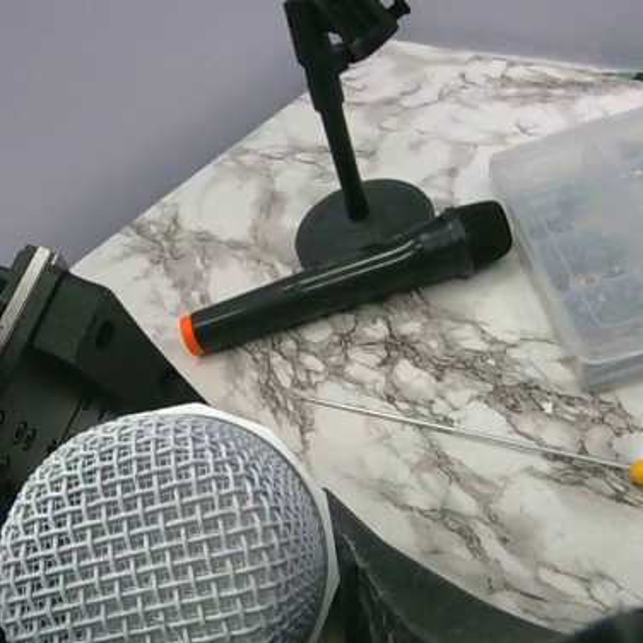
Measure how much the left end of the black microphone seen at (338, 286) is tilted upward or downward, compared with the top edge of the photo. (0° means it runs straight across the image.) down by 19 degrees
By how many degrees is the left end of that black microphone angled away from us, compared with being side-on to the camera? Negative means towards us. 5
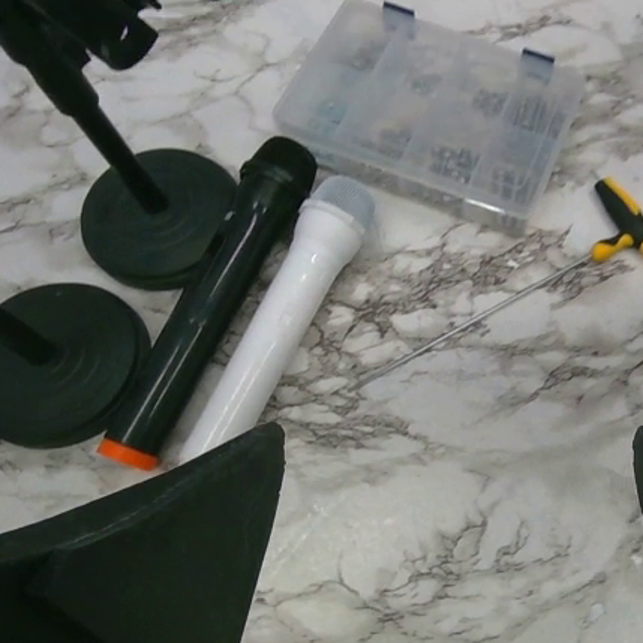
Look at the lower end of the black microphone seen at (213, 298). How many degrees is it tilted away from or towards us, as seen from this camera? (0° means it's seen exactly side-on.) towards by 11 degrees
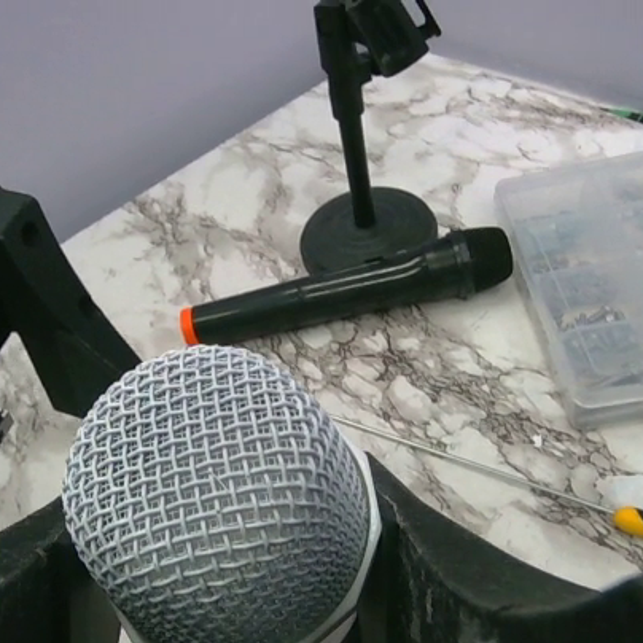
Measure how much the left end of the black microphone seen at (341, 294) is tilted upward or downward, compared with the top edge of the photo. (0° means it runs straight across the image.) down by 14 degrees
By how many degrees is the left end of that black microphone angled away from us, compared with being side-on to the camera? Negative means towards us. 4
